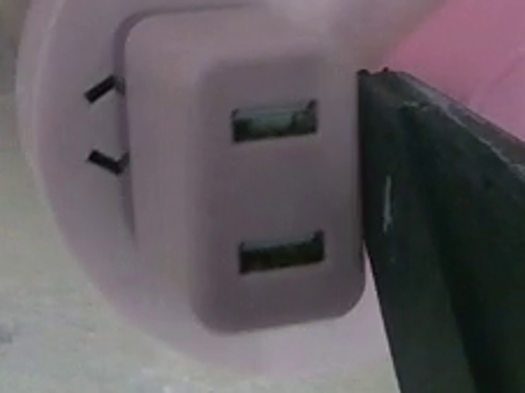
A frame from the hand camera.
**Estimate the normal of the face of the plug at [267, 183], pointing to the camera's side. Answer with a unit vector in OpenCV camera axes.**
x=0.15, y=0.26, z=-0.95

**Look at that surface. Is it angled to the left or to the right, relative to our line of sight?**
right

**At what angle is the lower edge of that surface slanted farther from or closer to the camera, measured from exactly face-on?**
farther by 14°

